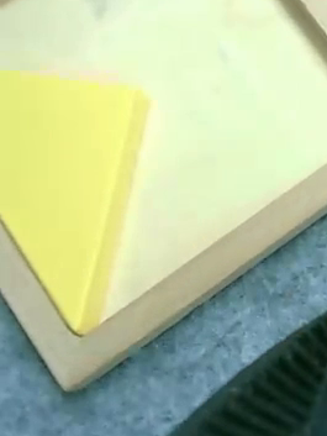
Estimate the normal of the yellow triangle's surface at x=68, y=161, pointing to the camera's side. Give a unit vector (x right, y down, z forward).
(-0.36, -0.22, -0.91)

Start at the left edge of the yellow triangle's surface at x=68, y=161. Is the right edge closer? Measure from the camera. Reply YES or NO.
YES

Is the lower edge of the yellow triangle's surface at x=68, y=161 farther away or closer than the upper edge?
Closer.

